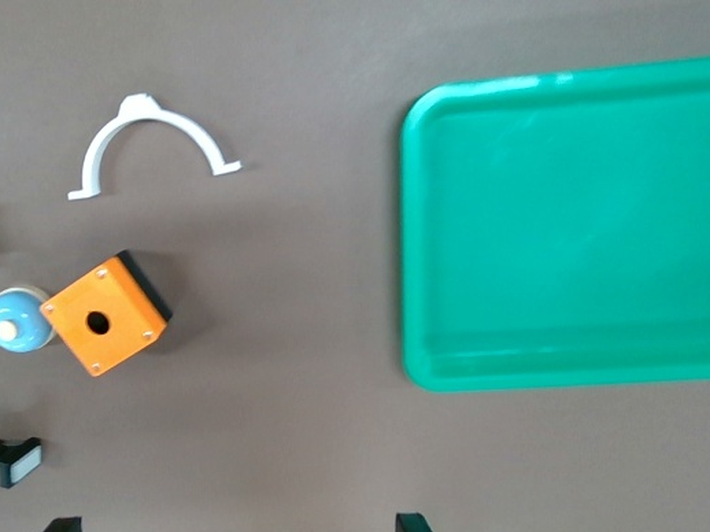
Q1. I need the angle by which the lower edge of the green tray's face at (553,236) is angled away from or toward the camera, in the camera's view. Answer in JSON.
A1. {"direction": "away", "degrees": 13}

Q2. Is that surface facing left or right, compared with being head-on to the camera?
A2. Right.

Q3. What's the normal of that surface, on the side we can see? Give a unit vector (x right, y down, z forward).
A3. x=0.08, y=0.24, z=-0.97

